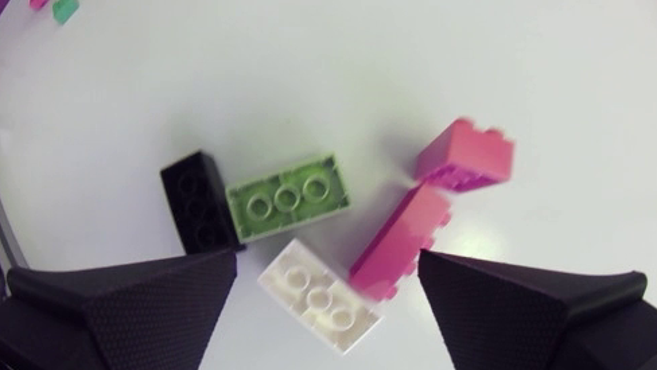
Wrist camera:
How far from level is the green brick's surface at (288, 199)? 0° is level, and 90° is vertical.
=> 2 degrees
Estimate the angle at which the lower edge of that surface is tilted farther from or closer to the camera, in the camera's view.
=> 7 degrees closer to the camera
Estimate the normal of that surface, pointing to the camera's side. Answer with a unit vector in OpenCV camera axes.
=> x=-0.05, y=-0.16, z=-0.99
